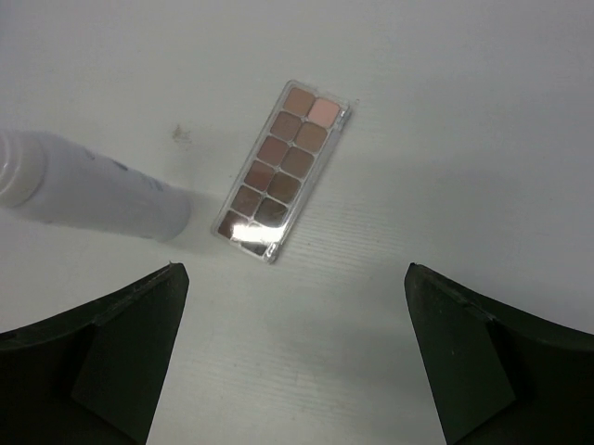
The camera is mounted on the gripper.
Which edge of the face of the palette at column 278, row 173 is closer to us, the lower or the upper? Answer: lower
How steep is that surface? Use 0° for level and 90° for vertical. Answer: 1 degree
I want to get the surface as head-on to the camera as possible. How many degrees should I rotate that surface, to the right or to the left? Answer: turn it 13 degrees right
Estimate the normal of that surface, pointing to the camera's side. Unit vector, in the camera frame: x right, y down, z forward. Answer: (-0.16, -0.12, -0.98)
